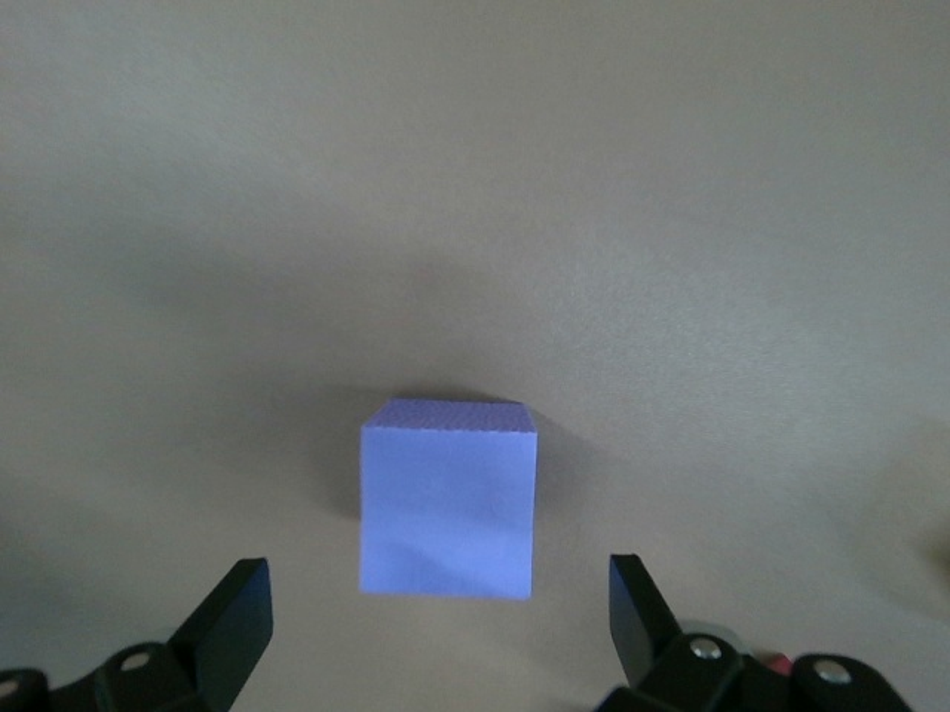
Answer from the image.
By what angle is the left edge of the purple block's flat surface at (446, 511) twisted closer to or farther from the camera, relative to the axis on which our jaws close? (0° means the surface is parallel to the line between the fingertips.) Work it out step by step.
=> Normal (right, down, forward): (-0.03, 0.07, -1.00)
Line between the fingertips: (1.00, -0.01, 0.00)
Result: Farther by 2 degrees.
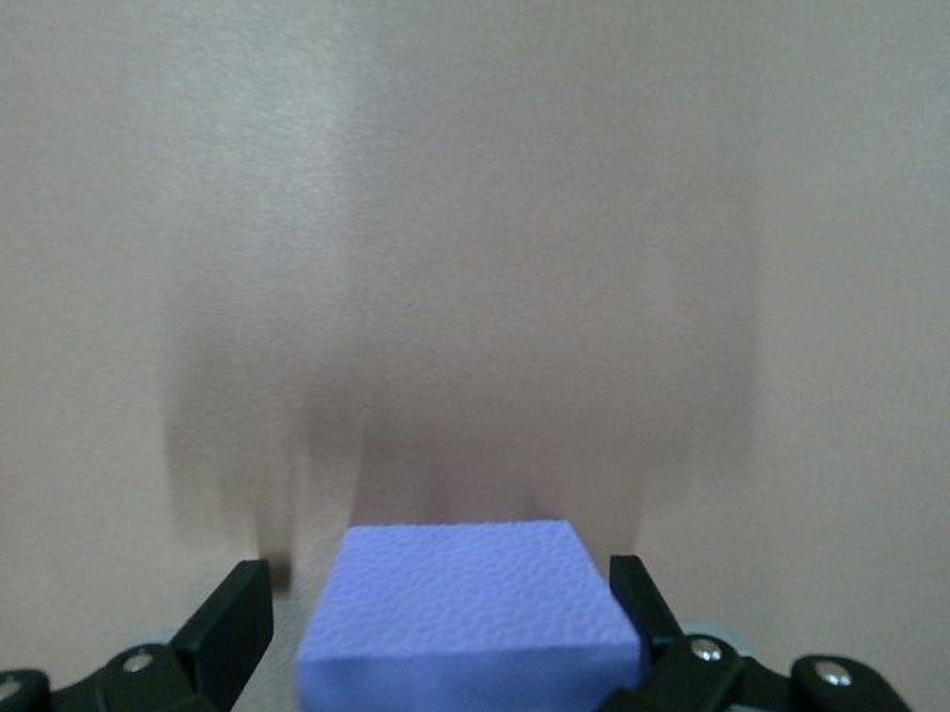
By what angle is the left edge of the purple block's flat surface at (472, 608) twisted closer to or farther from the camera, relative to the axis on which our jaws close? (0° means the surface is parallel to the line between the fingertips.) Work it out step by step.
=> Normal (right, down, forward): (-0.01, -1.00, -0.09)
Line between the fingertips: (1.00, -0.01, 0.00)
Result: 0 degrees.
